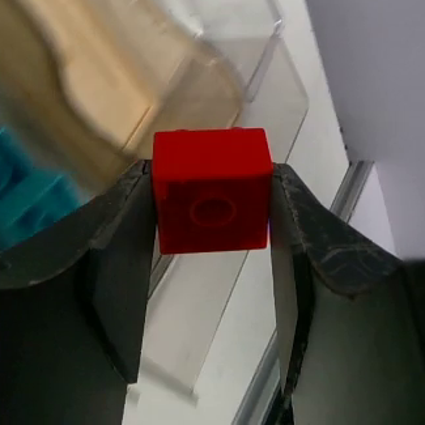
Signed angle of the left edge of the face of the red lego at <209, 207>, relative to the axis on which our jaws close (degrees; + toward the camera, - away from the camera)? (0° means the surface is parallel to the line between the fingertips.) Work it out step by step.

Normal (right, down, forward): (0.03, 0.71, -0.71)
Line between the fingertips: (1.00, 0.01, -0.05)
Result: 4

